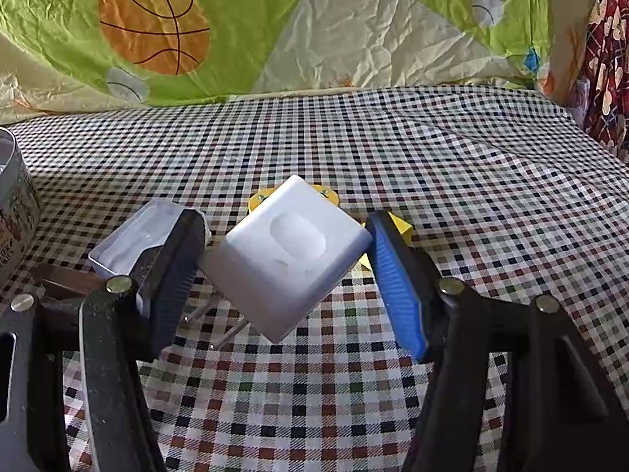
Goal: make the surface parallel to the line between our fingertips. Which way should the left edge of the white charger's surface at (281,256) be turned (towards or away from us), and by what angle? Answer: turn it towards us by 3 deg
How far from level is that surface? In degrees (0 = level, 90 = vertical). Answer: 31 deg
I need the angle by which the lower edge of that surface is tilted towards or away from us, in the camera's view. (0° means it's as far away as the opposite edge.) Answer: towards by 12 deg
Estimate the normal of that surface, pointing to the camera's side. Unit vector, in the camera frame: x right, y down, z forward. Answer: [0.04, -0.27, -0.96]
